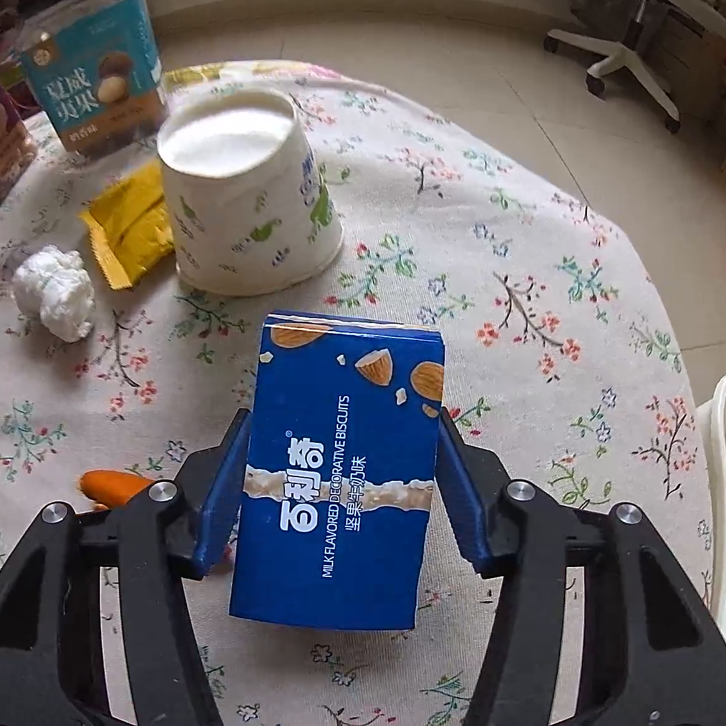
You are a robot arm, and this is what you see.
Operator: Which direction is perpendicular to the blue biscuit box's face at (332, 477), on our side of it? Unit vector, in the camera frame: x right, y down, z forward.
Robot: x=0.05, y=-0.20, z=-0.98
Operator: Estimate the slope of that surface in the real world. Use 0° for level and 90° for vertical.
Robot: 10°
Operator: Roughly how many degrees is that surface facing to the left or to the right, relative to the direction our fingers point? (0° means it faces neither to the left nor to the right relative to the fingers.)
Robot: 0°
